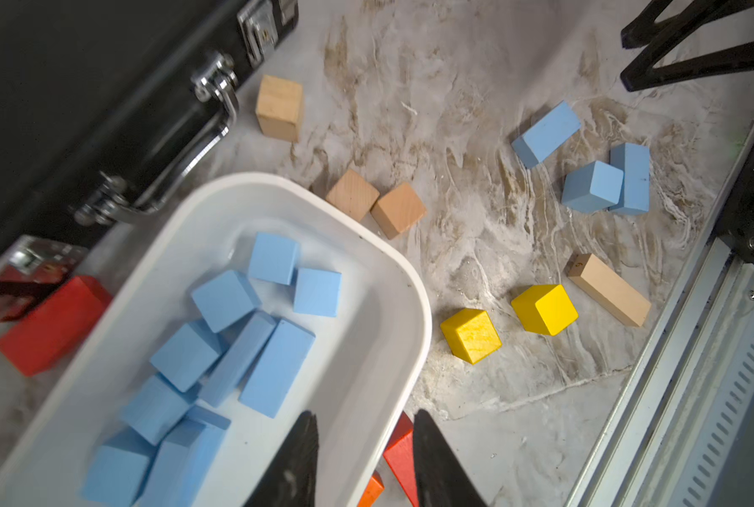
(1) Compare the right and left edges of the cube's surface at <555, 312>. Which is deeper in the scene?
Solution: the right edge
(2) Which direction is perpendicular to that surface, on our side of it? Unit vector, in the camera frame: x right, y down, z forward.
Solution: (0.20, -0.11, -0.98)
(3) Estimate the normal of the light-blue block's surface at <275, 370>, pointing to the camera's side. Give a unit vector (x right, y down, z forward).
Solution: (0.20, -0.11, -0.97)
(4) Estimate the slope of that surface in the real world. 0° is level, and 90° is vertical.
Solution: 0°
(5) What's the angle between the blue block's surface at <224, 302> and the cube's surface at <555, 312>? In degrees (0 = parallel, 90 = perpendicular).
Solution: 1°
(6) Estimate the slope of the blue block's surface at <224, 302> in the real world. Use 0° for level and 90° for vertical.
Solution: 0°
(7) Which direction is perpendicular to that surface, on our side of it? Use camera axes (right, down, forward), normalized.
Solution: (0.20, -0.12, -0.97)
